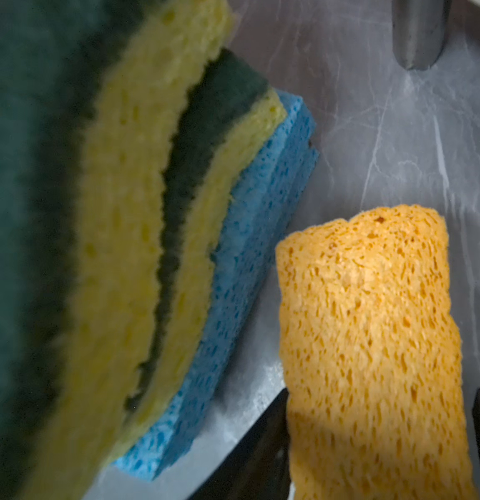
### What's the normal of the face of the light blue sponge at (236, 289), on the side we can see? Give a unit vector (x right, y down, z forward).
(0.79, 0.32, -0.52)

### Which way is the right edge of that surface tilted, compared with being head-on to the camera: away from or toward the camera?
Away

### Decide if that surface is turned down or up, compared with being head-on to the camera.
Down

